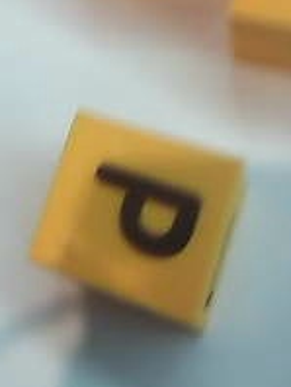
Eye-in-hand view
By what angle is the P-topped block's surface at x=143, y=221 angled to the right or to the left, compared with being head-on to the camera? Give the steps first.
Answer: Normal (right, down, forward): x=-0.09, y=-0.18, z=-0.98
Result: left by 5 degrees
